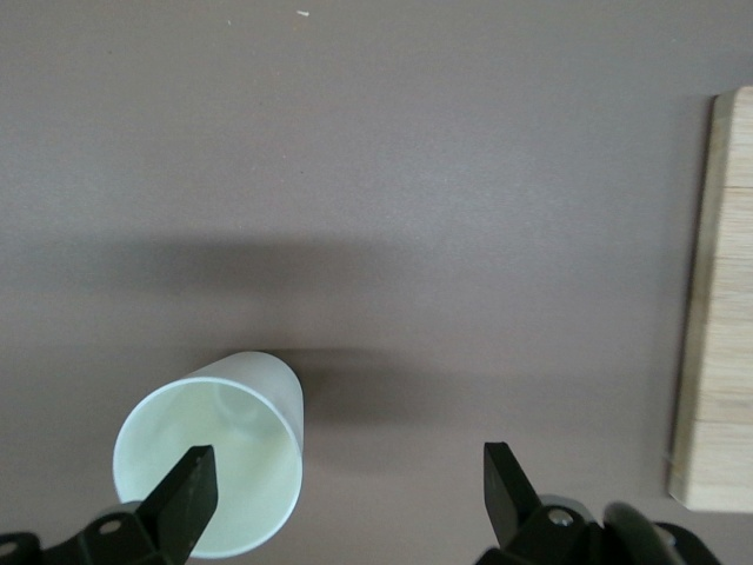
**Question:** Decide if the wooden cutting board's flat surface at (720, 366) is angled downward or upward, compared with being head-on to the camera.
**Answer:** Down.

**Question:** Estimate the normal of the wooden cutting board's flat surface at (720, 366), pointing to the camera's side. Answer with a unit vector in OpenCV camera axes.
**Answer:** (0.02, 0.10, -0.99)

